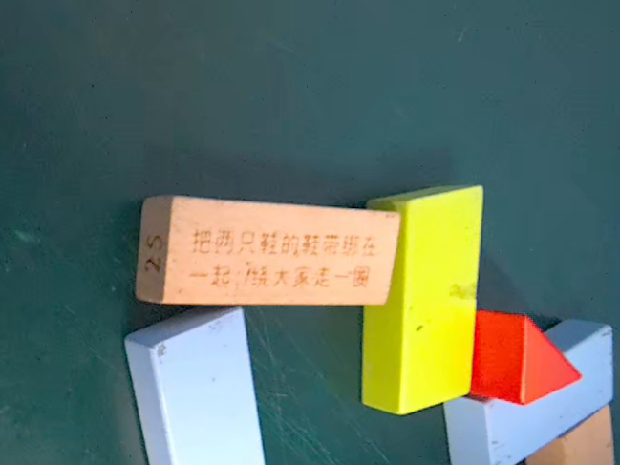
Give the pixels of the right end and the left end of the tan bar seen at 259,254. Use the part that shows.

397,257 and 138,252

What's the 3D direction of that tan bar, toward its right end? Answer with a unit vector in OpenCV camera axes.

[0.73, 0.05, 0.69]

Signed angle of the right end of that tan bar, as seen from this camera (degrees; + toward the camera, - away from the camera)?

-41

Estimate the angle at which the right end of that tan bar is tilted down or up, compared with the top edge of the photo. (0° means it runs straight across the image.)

Down by 1 degree

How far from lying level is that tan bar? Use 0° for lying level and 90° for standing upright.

0 degrees

